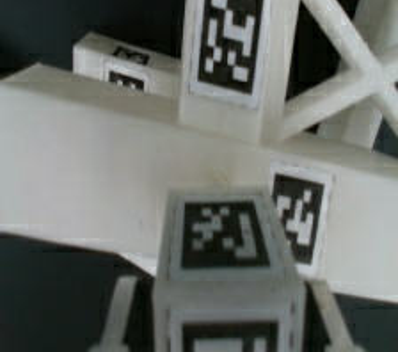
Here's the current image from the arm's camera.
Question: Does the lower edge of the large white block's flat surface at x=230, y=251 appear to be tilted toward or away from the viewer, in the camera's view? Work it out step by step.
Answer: Normal (right, down, forward): x=0.00, y=-0.91, z=-0.41
Result: Toward

